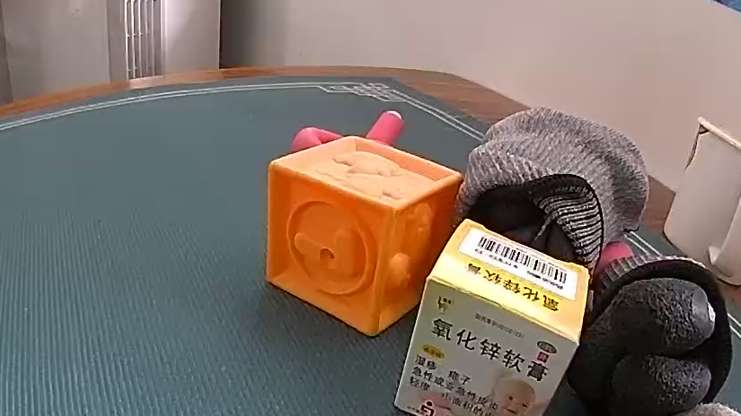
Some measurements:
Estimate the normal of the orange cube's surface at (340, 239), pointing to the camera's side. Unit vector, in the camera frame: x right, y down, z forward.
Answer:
x=-0.50, y=0.29, z=-0.81
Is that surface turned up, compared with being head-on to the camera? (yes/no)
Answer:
no
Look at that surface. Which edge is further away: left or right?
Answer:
left
